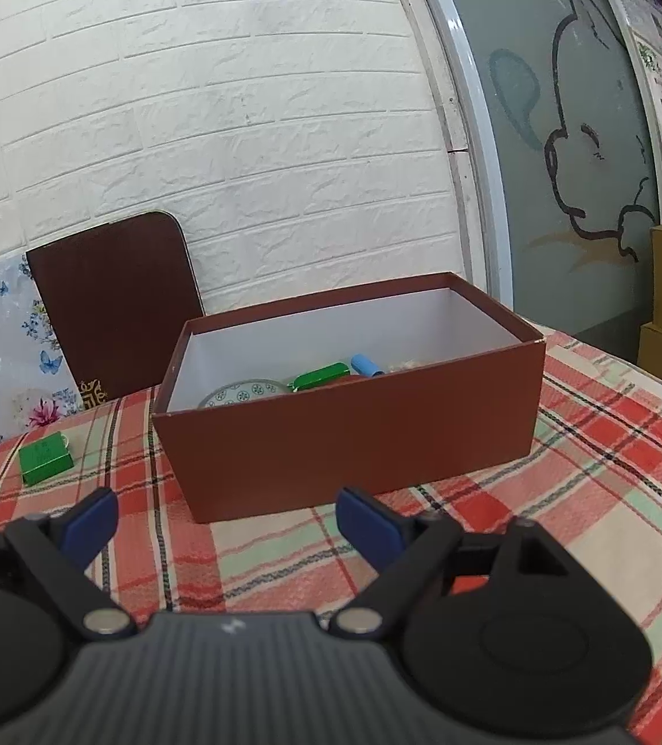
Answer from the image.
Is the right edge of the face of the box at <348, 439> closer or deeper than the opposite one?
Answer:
deeper
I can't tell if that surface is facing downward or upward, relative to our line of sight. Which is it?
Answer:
downward
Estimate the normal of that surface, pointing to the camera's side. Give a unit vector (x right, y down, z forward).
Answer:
(0.16, 0.49, -0.86)
